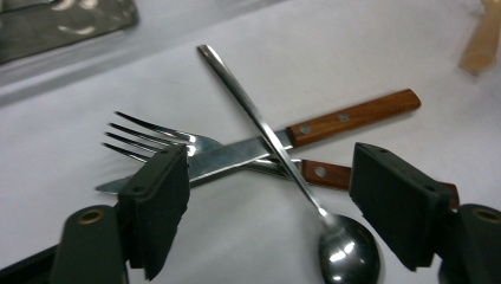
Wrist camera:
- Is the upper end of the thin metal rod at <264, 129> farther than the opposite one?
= yes
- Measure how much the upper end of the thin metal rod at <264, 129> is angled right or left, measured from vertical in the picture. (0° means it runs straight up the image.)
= 35 degrees left
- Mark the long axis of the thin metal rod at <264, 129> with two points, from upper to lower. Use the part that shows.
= <203, 42> and <325, 216>
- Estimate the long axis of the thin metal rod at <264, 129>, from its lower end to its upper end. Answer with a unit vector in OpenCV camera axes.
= [-0.54, -0.80, 0.27]
